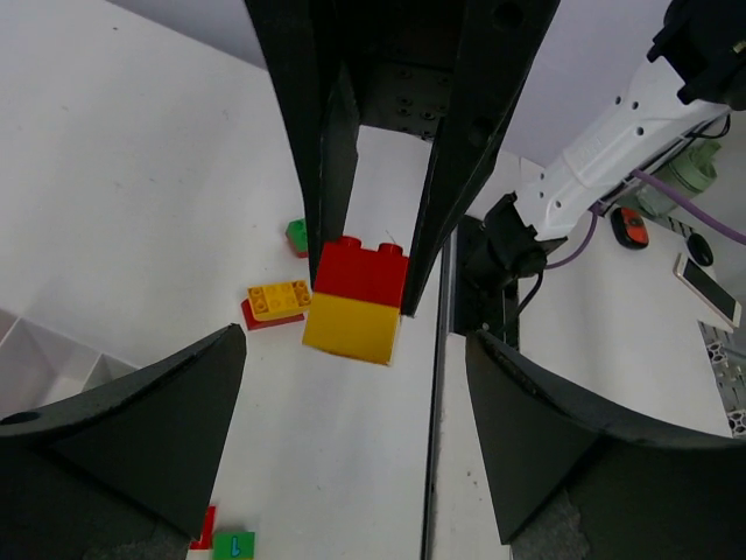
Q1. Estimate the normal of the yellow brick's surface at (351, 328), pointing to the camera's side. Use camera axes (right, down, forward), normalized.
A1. x=-0.06, y=-0.21, z=-0.98

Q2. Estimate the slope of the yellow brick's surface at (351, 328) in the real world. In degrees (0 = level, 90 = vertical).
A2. 32°

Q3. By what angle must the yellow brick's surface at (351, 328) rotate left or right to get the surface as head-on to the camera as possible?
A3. turn it 6° right

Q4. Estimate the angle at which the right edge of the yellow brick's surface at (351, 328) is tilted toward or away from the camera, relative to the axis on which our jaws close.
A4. 3° toward the camera

